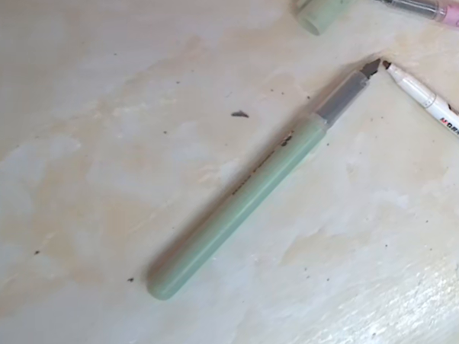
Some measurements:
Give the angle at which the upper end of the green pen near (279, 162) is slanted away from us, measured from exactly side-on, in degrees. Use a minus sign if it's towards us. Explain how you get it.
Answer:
Ends: upper (379, 57); lower (153, 295)
Axis, lower to upper (right, down, forward): [0.68, -0.74, 0.04]
Result: 6
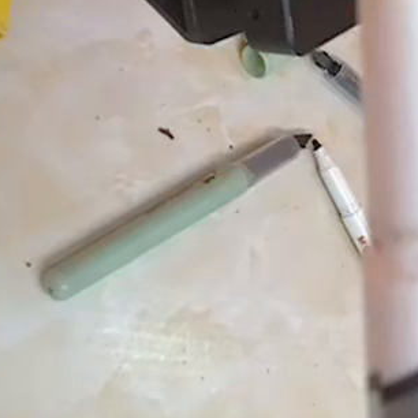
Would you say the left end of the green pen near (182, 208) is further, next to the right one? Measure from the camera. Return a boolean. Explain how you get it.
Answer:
Ends: left (44, 290); right (309, 133)
Axis, right to left (right, down, forward): [-0.74, 0.43, -0.52]
Result: false
